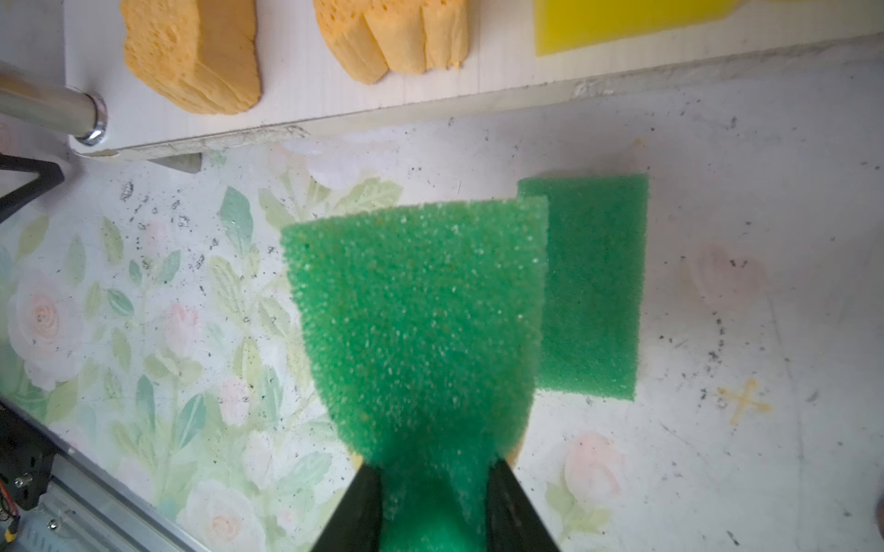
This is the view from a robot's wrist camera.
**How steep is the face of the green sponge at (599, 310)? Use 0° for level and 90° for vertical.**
4 degrees

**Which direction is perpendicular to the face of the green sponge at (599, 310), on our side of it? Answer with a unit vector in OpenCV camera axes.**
x=-0.18, y=0.04, z=-0.98

